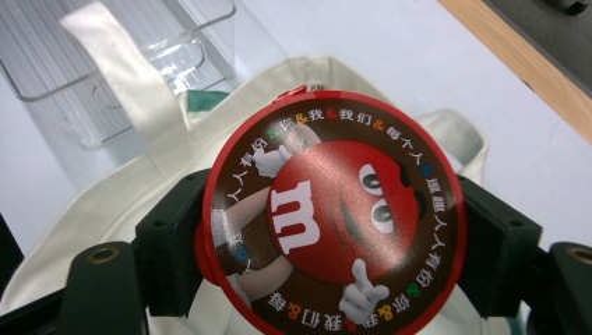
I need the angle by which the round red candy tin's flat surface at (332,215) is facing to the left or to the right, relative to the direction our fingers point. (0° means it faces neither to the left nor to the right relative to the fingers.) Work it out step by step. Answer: Normal (right, down, forward): x=0.03, y=-0.21, z=-0.98
Fingers: x=-0.01, y=-0.30, z=0.96
Result: 2 deg to the right.
